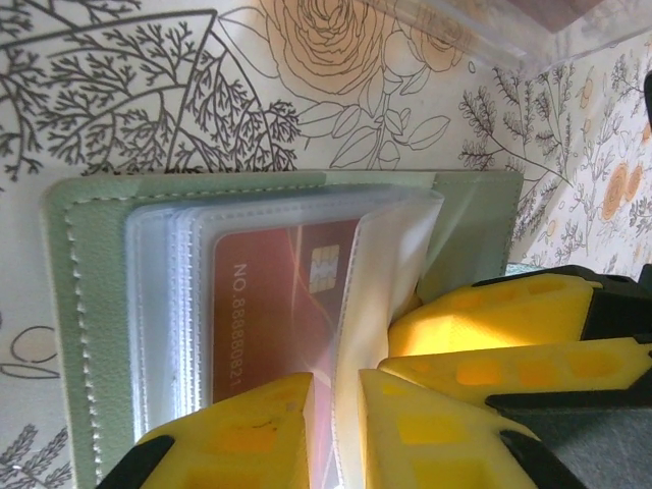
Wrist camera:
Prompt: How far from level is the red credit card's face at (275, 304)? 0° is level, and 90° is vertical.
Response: 2°

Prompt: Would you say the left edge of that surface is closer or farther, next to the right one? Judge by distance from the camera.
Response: closer

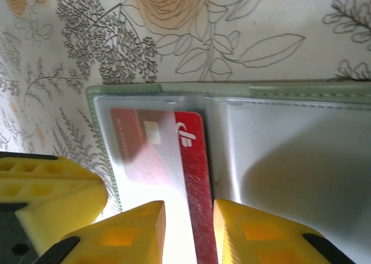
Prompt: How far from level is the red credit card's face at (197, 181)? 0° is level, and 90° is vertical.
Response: 2°

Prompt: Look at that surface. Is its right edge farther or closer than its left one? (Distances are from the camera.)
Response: closer

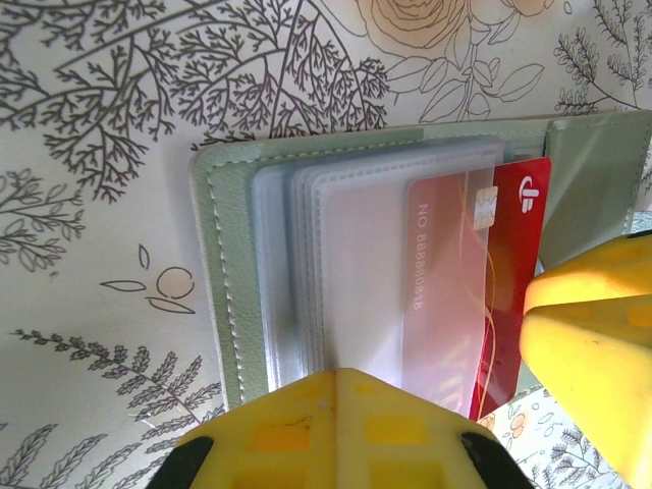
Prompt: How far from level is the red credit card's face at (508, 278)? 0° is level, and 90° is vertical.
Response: 1°

